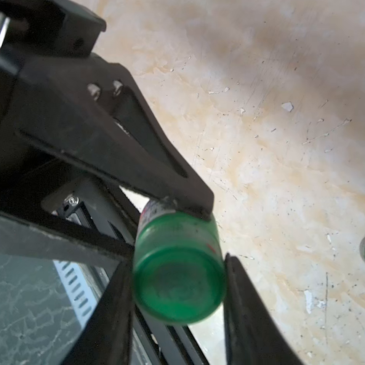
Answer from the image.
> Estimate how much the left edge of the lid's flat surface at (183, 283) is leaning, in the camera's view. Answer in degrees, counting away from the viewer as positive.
-3
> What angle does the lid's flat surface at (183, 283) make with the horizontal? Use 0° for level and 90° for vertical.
30°
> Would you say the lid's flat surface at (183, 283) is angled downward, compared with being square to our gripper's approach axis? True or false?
False
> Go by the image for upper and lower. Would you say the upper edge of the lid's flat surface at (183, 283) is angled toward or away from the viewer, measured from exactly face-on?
Toward
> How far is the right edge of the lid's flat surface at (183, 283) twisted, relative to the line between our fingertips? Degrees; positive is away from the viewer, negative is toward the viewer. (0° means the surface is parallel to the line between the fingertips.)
1
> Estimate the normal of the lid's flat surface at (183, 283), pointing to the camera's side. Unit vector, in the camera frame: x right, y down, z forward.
(0.03, 0.37, -0.93)
